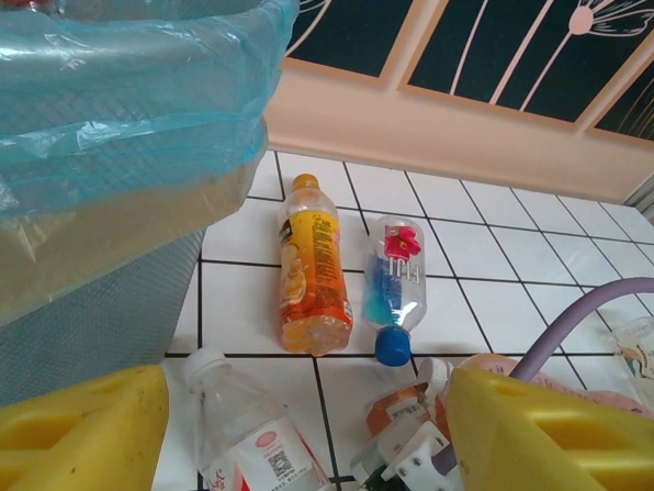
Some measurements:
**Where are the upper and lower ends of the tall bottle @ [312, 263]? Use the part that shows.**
[309, 173] and [316, 356]

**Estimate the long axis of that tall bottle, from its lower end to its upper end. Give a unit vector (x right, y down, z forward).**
(-0.05, -0.75, 0.65)

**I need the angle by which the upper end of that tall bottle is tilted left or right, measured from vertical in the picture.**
2 deg left

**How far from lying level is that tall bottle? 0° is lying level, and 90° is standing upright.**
2 deg

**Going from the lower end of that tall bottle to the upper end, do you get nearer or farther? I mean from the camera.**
farther

